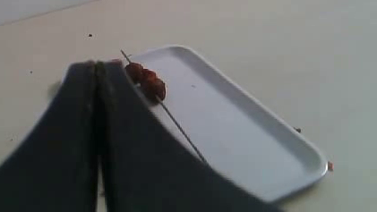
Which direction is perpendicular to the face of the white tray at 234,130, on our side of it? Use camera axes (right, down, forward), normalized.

x=0.04, y=-0.79, z=-0.61

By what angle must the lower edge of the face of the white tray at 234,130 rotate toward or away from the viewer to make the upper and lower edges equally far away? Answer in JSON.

{"turn": "away", "degrees": 50}

